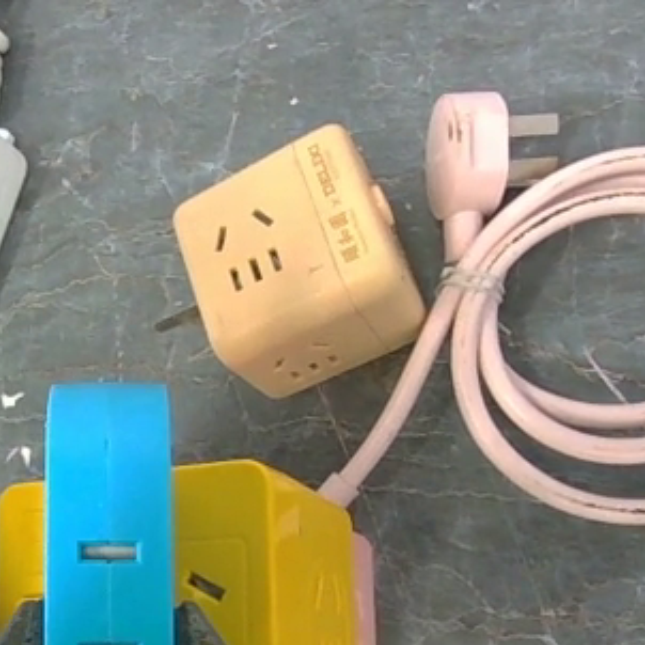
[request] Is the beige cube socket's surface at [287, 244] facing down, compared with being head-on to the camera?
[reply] no
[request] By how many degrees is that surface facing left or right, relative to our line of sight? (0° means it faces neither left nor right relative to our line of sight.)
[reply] left by 21°
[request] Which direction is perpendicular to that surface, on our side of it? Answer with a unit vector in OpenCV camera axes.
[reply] [-0.30, -0.30, -0.90]
